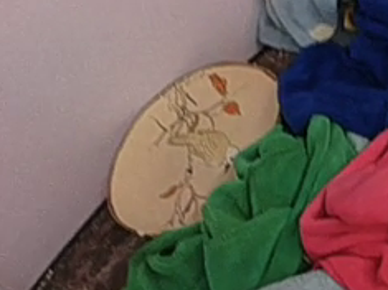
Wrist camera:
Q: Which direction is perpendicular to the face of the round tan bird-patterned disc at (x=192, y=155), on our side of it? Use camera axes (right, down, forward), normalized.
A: [-0.53, -0.57, -0.63]
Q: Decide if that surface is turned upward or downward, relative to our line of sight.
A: up
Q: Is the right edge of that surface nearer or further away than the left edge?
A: nearer
